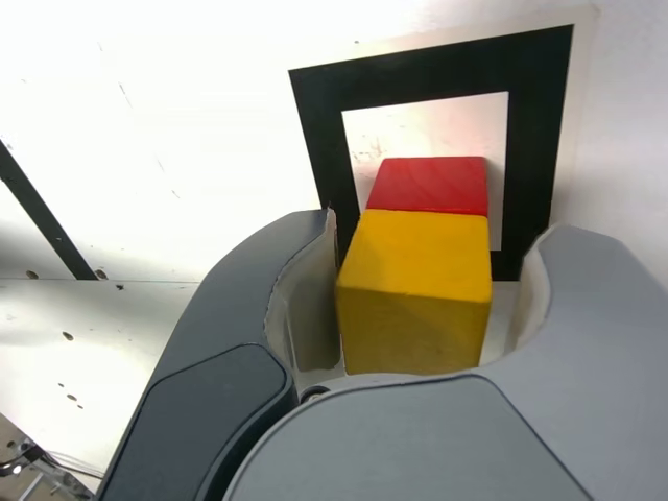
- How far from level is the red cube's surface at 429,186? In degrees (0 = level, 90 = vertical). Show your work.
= Normal (right, down, forward): x=-0.13, y=-0.78, z=-0.61
Up: x=-0.24, y=0.60, z=-0.77
Result: 88°
